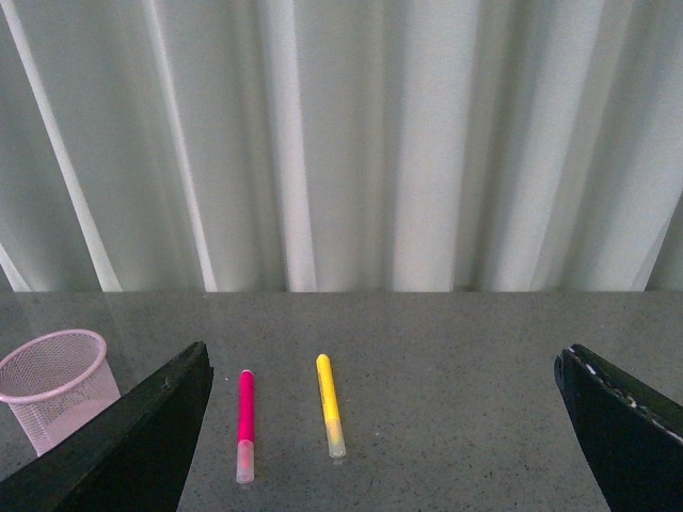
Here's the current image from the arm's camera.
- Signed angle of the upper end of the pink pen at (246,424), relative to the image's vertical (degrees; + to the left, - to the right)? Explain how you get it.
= Ends: upper (247,370); lower (245,482)
Result: -1
